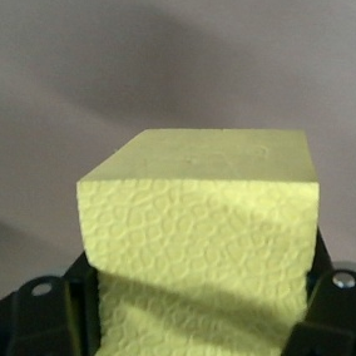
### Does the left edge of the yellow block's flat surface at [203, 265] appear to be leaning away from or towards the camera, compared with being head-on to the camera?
Away

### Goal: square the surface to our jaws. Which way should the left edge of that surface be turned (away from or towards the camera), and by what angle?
Turn it towards the camera by 4°

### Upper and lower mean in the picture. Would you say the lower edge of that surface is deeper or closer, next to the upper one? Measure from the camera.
Deeper

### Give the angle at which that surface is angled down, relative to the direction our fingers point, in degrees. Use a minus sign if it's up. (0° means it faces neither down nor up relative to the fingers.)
0

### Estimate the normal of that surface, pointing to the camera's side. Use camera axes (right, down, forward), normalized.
(-0.19, 0.35, -0.92)

